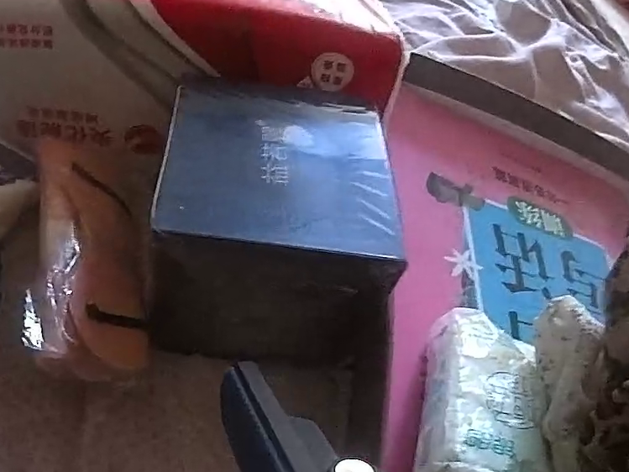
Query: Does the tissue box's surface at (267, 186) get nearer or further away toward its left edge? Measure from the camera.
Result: nearer
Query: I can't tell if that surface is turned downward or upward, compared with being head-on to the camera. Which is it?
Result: up
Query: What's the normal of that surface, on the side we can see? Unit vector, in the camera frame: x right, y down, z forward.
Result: (0.24, -0.62, -0.75)
